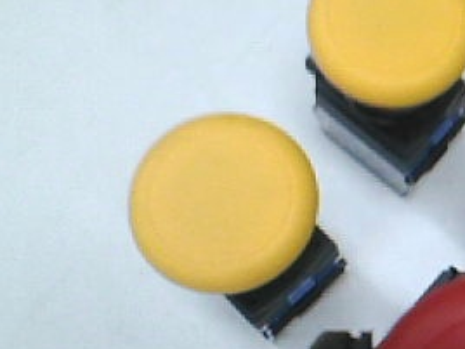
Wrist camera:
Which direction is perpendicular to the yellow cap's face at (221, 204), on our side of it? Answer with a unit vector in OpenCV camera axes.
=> x=-0.18, y=-0.24, z=-0.95
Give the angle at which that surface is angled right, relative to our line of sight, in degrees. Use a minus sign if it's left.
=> -11
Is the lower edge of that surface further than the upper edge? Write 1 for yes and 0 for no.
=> 0
